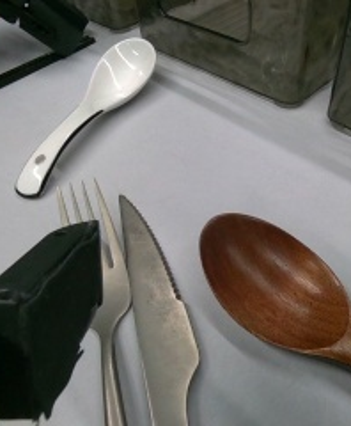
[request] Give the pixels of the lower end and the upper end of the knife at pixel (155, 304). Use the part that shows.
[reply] (184, 425) and (128, 194)
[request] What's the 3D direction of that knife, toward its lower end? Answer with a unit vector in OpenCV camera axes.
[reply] (0.24, 0.69, -0.68)
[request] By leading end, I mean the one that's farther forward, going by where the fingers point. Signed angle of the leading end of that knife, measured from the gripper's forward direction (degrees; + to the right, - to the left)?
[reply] -20
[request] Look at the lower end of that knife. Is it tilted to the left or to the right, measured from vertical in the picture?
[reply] right
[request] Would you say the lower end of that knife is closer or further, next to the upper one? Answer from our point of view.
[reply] closer
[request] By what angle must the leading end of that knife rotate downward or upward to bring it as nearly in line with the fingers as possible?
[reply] turn it 29 degrees down
